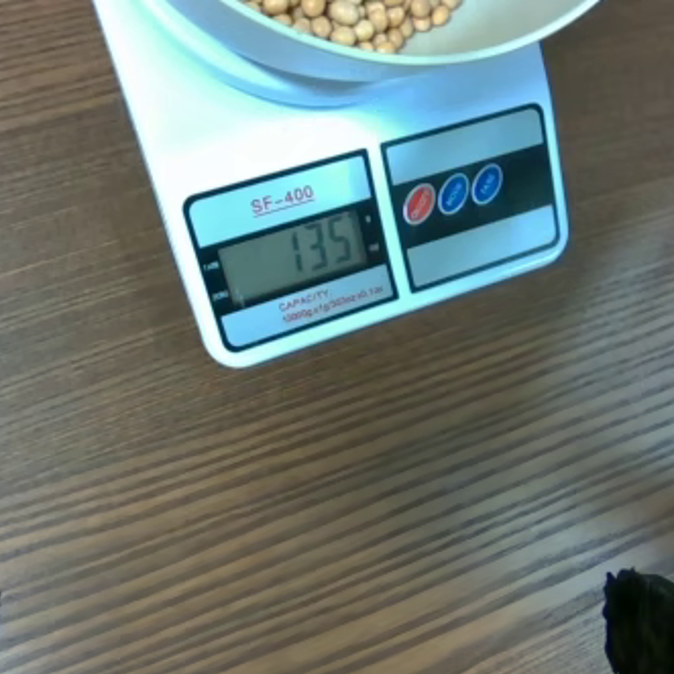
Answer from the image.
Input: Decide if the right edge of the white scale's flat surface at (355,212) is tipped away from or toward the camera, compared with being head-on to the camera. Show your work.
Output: Normal (right, down, forward): (0.32, 0.17, -0.93)
Result: away from the camera
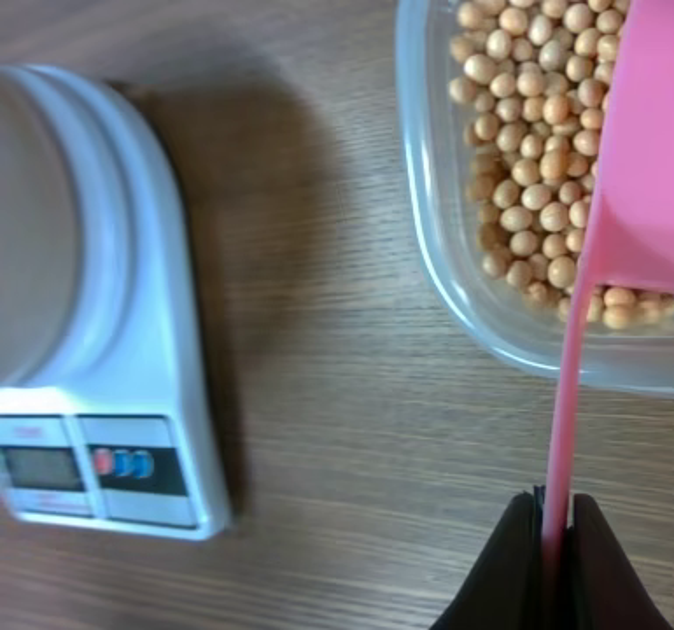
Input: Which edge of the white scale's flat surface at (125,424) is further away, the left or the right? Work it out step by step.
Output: Normal (right, down, forward): (-0.64, 0.20, -0.74)
Result: the left edge
